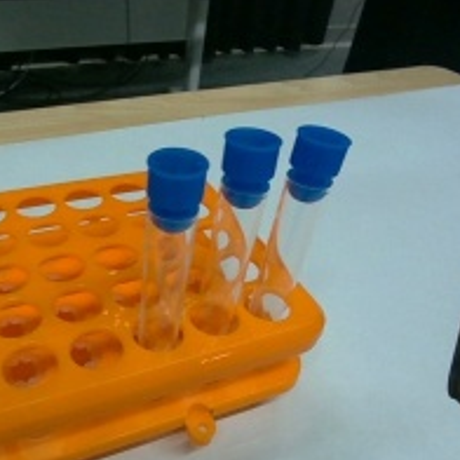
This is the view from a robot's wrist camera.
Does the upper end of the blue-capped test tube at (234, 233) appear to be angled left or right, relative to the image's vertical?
Right
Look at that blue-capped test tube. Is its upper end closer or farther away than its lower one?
Closer
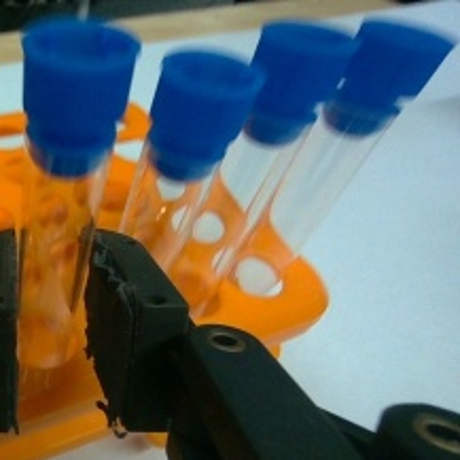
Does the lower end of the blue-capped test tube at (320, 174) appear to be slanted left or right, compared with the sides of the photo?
Left
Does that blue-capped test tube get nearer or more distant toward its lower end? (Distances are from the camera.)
More distant
